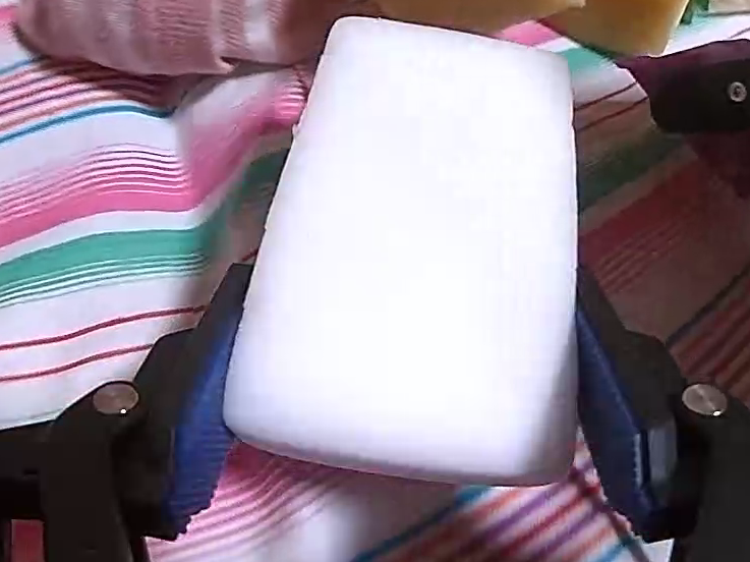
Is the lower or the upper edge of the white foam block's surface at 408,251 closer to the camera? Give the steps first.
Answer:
Normal (right, down, forward): x=0.06, y=-0.40, z=-0.92
Result: lower
